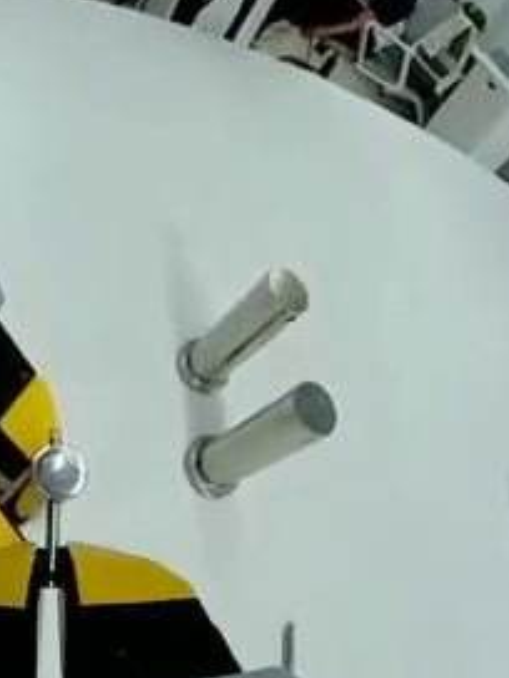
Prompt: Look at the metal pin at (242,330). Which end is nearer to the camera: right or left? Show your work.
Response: Ends: right (297,278); left (184,381)
Axis, left to right (right, down, forward): (0.58, -0.49, -0.65)
Result: Right

